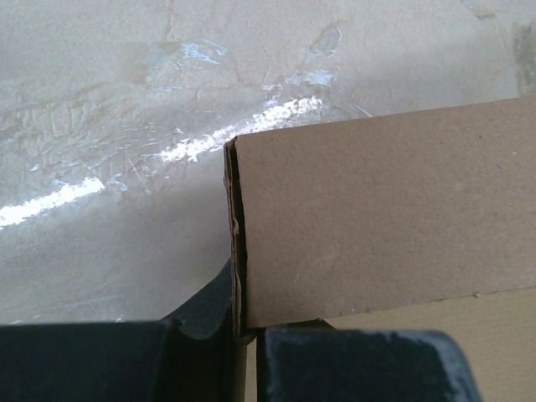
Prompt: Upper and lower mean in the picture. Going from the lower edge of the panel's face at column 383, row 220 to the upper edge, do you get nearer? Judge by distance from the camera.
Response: no

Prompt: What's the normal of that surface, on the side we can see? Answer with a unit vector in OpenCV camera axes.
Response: (-0.03, -0.30, -0.95)

